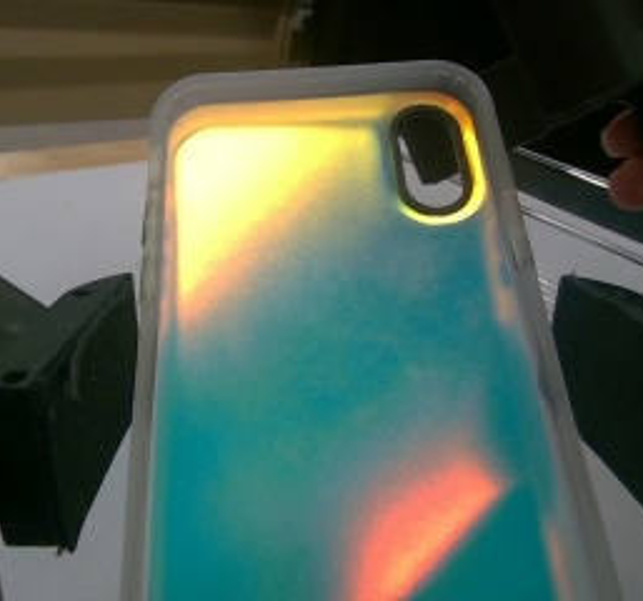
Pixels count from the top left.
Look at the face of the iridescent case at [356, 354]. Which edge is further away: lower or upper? upper
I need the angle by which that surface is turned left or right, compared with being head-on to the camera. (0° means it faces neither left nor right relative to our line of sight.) 4 degrees right
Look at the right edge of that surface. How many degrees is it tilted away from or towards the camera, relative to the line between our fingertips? 3 degrees towards
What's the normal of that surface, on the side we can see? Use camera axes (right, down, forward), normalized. (0.00, -0.36, -0.93)
